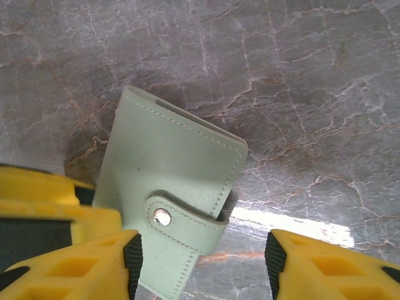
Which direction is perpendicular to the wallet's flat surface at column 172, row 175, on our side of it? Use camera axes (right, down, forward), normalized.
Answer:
x=-0.29, y=0.20, z=-0.94
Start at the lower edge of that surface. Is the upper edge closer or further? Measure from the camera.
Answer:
Closer.
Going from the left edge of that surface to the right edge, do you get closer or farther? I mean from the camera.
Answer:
Closer.
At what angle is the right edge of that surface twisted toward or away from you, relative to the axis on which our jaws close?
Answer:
16 degrees toward me.
